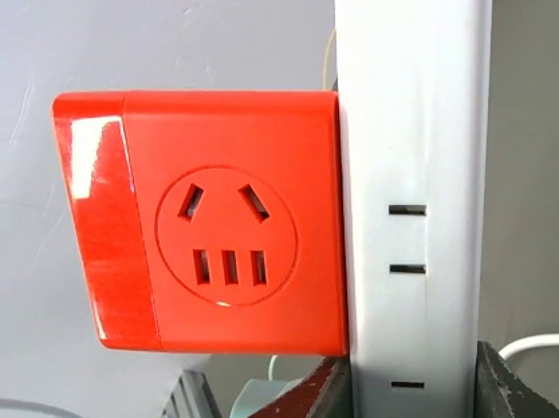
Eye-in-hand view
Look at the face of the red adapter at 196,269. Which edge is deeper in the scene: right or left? left
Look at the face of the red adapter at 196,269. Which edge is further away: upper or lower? lower
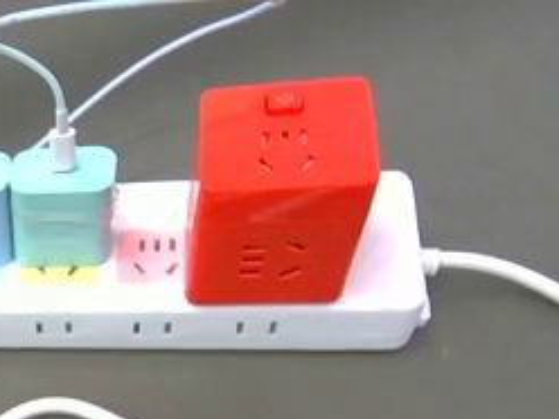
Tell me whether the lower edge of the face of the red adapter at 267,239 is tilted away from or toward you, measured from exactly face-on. away
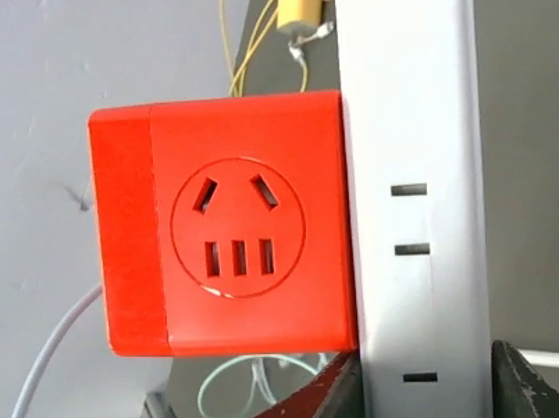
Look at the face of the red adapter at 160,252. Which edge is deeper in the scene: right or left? left
